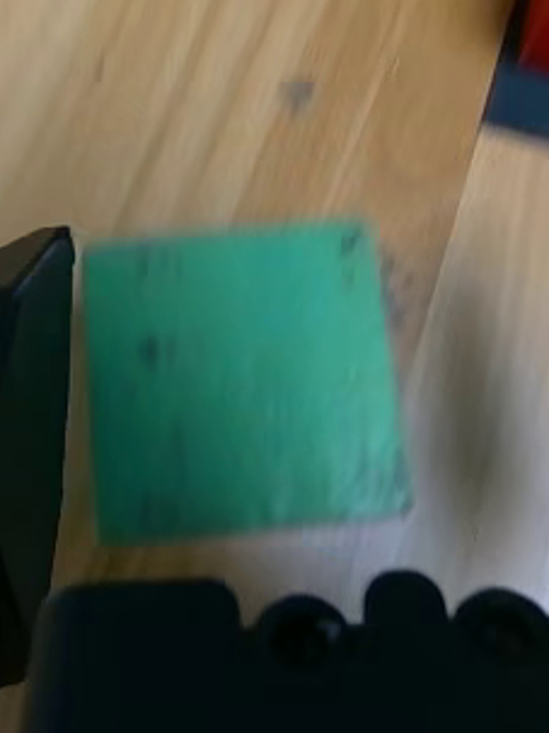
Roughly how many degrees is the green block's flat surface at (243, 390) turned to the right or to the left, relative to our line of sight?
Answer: 1° to the right
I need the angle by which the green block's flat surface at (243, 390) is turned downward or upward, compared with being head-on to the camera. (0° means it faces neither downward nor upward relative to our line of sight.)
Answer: 11° upward
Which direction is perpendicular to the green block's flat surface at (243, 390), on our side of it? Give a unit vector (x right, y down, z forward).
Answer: x=0.05, y=-0.21, z=-0.98
